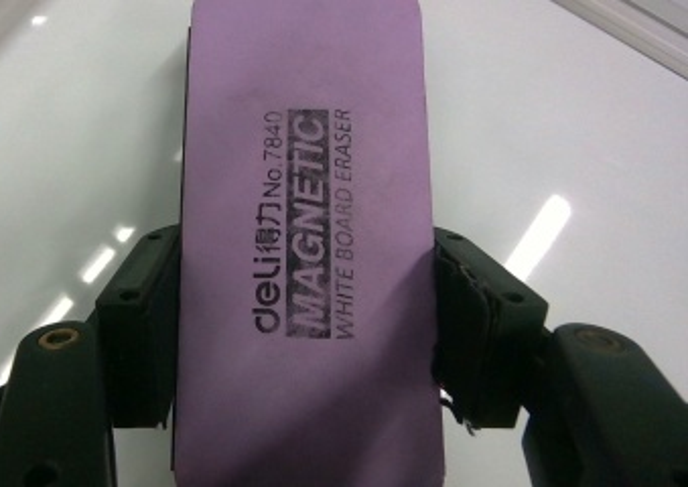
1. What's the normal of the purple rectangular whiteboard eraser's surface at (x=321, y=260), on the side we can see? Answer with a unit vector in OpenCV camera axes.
[0.18, -0.18, -0.97]
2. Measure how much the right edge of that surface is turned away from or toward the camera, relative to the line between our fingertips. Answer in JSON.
{"direction": "toward", "degrees": 1}
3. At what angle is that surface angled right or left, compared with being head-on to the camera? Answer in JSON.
{"direction": "right", "degrees": 8}
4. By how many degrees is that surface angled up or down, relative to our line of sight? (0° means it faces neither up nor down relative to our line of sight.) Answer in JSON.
{"direction": "up", "degrees": 8}
